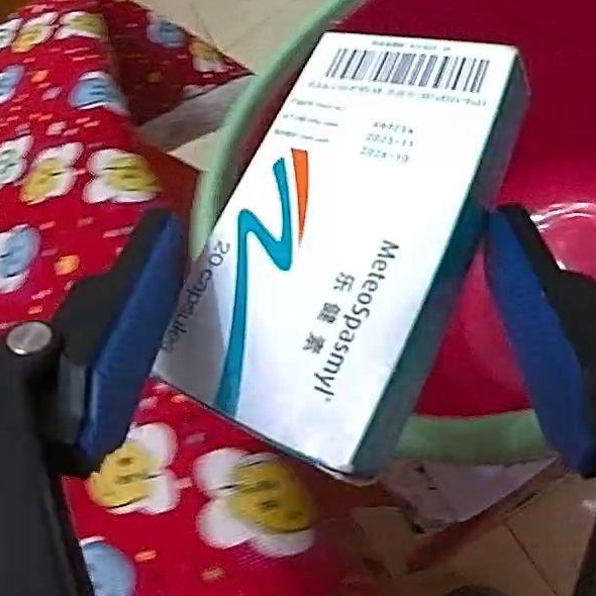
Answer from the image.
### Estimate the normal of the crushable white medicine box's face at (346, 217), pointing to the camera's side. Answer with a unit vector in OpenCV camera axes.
(-0.31, -0.24, -0.92)

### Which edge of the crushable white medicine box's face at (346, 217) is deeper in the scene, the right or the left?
Left

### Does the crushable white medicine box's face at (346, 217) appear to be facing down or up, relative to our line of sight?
Up

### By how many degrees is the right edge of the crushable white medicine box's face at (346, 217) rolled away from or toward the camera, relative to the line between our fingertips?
16° toward

